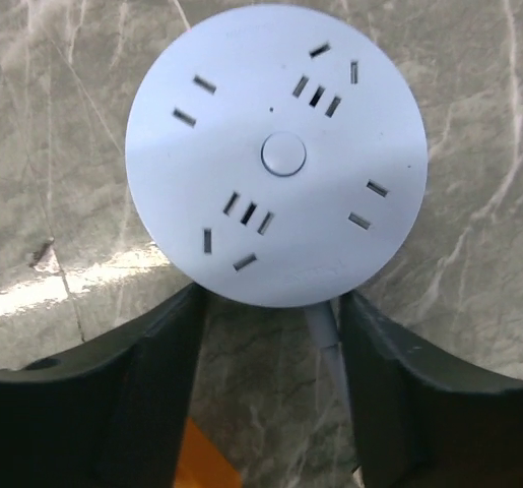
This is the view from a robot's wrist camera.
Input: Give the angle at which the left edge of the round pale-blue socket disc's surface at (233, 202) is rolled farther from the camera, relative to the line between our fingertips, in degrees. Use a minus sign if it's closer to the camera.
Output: -2
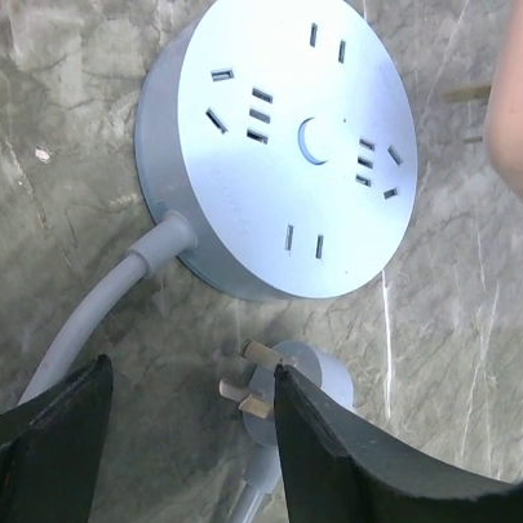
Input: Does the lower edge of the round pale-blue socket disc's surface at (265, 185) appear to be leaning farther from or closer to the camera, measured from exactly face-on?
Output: closer to the camera
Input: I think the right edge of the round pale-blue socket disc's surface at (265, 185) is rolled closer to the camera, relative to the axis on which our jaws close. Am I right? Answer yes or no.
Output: no
